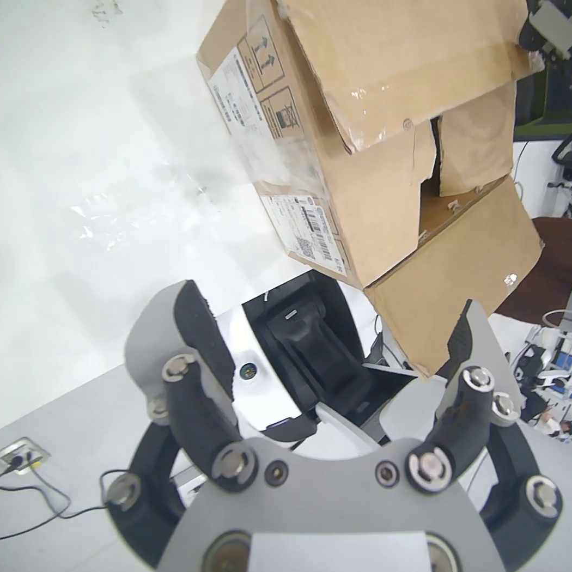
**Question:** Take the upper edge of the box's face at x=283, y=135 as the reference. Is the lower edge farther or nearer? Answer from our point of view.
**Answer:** Farther

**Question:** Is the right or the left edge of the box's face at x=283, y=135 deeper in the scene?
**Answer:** Left

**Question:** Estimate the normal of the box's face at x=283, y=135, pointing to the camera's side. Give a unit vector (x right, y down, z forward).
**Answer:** (-0.80, 0.56, -0.22)

